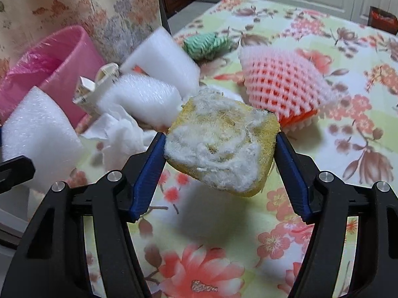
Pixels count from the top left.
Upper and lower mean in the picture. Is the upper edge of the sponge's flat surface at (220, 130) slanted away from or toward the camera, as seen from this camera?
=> away
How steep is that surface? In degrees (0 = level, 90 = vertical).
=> 2°
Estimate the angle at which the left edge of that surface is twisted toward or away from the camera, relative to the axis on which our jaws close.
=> away by 6°
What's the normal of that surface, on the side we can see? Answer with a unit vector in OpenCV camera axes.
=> x=-0.19, y=-0.42, z=-0.89
